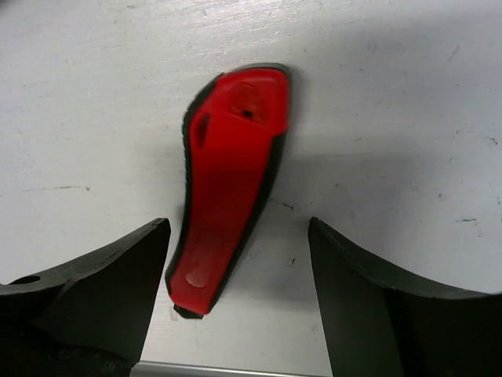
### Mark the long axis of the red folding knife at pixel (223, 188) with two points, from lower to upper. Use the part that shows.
(196, 320) and (251, 56)

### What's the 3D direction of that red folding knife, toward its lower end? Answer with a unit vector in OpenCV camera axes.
x=-0.22, y=0.82, z=0.53

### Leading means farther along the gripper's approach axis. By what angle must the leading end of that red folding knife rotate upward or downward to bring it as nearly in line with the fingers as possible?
Turn it 73° down

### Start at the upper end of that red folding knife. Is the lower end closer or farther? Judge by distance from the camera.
Farther

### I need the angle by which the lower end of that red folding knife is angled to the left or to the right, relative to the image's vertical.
12° left

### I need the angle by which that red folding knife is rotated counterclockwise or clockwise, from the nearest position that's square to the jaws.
13° CW

